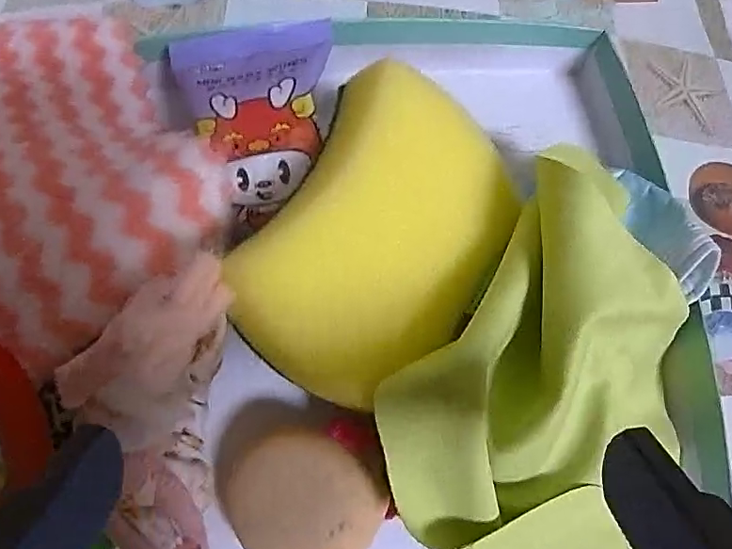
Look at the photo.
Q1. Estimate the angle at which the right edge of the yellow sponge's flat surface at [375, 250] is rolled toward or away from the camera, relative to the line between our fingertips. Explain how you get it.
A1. Normal (right, down, forward): (0.41, -0.11, -0.91)
Line between the fingertips: (1.00, 0.00, 0.02)
Result: away from the camera by 23°

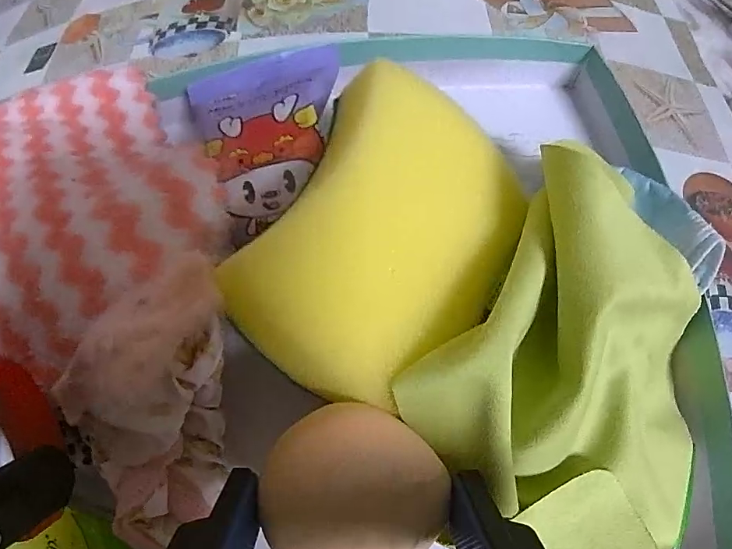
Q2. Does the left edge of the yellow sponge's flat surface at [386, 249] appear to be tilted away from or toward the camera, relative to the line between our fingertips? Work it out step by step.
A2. Normal (right, down, forward): (0.36, -0.18, -0.91)
Line between the fingertips: (1.00, 0.01, 0.04)
Result: toward the camera

